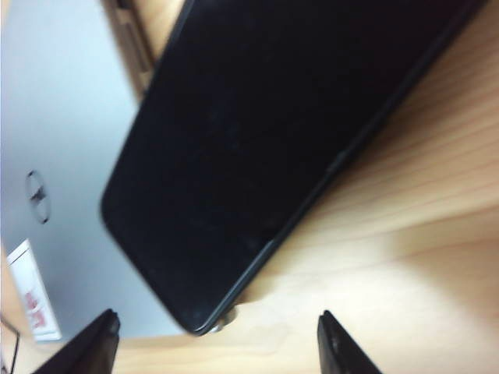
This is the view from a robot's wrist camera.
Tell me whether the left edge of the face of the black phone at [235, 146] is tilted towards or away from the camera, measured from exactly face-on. away from the camera
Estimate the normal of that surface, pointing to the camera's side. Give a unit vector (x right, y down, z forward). x=-0.53, y=0.13, z=-0.84
